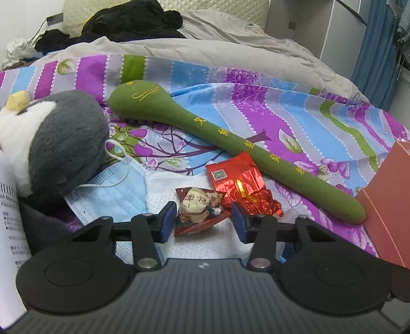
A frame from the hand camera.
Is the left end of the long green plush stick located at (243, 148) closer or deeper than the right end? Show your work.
Ends: left (114, 86); right (364, 219)
Axis, right to left (right, down, forward): x=-0.83, y=-0.48, z=0.28
Result: deeper
